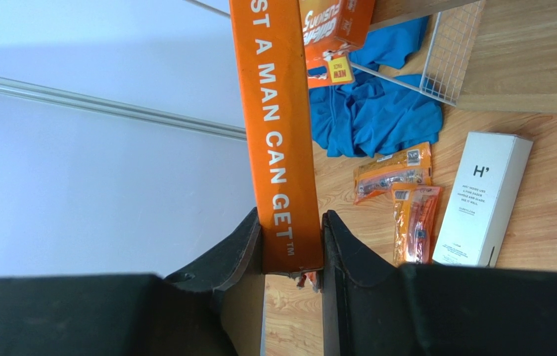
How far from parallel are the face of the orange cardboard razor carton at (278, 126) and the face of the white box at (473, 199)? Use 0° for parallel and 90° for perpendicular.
64 degrees
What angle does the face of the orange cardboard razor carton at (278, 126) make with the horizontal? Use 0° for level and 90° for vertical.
64 degrees
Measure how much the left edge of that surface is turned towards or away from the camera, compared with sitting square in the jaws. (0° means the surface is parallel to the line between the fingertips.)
towards the camera by 1 degree
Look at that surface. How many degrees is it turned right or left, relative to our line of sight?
left by 2 degrees
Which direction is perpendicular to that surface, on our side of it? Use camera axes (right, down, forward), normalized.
x=-0.04, y=0.13, z=-0.99
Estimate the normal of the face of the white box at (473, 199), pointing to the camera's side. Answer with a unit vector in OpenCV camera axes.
x=-0.89, y=-0.15, z=-0.43
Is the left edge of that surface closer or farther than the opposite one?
farther
